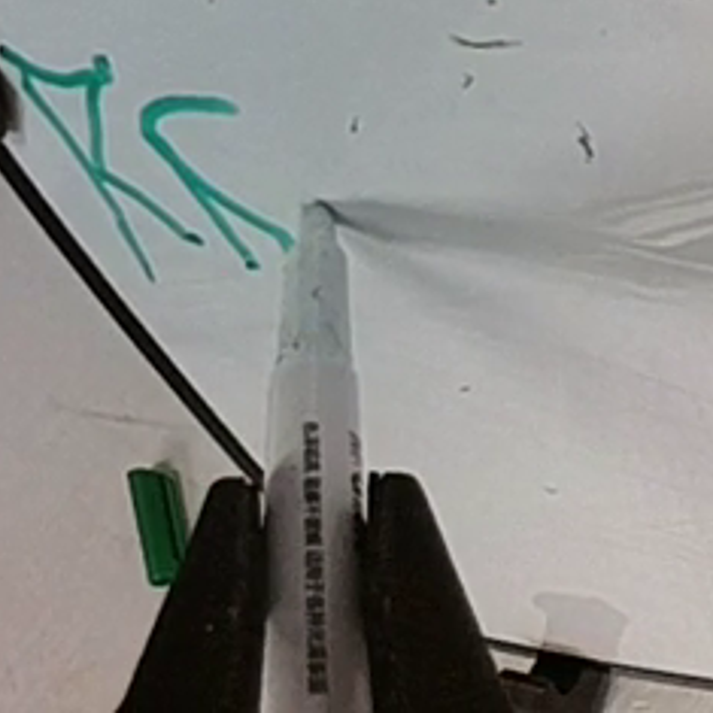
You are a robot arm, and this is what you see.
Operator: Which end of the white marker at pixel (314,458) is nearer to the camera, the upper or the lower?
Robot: The lower end.
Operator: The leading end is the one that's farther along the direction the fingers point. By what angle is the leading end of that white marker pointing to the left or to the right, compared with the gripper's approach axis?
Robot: To the right by 1°.
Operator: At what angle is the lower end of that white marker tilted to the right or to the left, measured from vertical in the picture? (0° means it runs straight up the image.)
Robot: To the left by 1°.
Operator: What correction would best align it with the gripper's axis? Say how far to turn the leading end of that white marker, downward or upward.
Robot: Turn it upward by 9°.
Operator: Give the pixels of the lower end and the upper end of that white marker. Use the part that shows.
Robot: (309,712) and (318,204)
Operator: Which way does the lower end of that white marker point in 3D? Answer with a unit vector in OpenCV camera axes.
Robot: (0.02, 0.61, -0.79)
